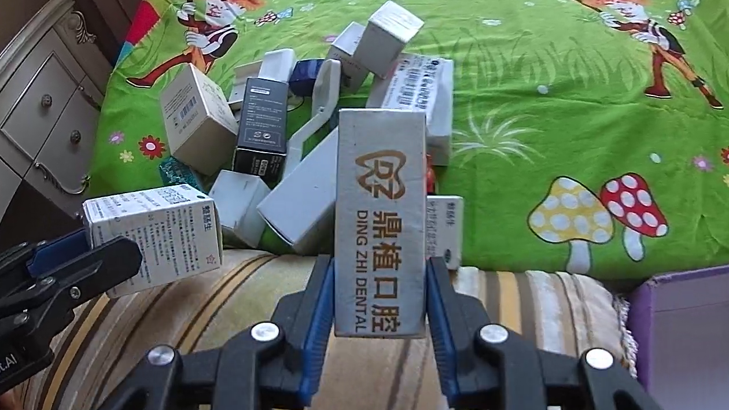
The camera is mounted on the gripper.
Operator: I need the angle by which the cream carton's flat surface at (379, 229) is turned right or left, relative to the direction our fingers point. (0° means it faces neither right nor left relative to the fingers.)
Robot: 2° right.
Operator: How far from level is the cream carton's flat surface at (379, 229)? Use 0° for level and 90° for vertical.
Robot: 28°.
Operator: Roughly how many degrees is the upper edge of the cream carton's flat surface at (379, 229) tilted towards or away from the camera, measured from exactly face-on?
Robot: 1° away from the camera.
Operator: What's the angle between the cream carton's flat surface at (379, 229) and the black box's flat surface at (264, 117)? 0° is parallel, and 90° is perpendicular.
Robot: 36°.
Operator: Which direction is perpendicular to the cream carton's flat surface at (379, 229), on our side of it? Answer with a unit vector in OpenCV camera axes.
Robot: (-0.01, -0.08, -1.00)
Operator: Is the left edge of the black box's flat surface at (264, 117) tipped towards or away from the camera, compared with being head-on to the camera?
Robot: Towards the camera.
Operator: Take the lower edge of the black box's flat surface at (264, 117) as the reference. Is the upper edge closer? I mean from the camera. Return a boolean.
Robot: False
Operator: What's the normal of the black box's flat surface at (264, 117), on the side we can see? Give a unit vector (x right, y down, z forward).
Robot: (0.37, -0.52, -0.77)
